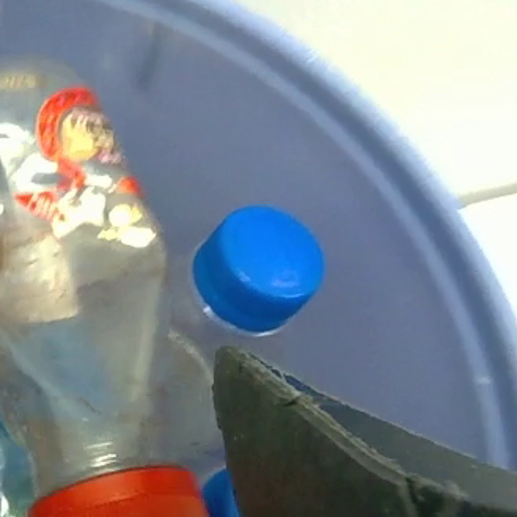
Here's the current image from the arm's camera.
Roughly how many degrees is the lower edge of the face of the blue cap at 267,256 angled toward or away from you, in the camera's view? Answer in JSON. {"direction": "toward", "degrees": 32}
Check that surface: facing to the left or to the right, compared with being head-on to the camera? right
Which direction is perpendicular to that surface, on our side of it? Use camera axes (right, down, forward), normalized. [0.35, -0.49, -0.80]
